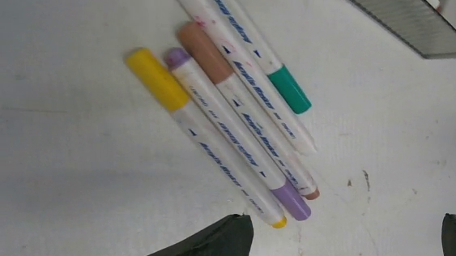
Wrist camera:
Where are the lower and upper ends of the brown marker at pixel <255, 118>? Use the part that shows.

<315, 198> and <184, 25>

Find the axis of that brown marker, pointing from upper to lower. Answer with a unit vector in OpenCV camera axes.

(0.60, 0.77, 0.23)

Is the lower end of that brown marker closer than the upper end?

Nope.

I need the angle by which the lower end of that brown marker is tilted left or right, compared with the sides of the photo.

Right by 37 degrees.

